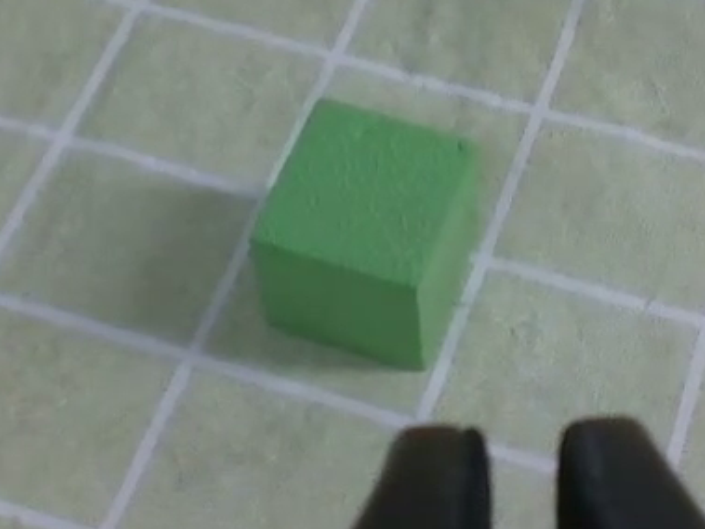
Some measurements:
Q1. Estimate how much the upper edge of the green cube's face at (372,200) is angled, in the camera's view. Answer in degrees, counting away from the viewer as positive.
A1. 33

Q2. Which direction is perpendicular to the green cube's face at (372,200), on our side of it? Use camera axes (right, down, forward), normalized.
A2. [-0.03, -0.51, -0.86]

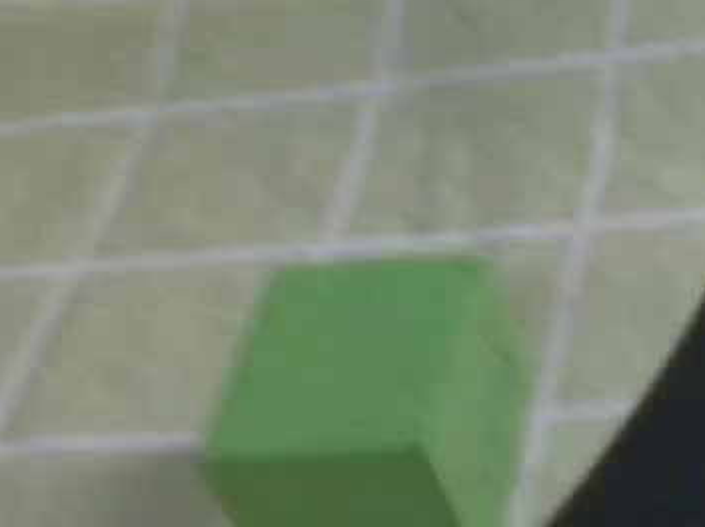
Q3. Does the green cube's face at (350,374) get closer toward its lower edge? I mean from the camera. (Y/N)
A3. Y

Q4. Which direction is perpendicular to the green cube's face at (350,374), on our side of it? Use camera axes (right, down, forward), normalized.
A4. [-0.29, -0.67, -0.68]

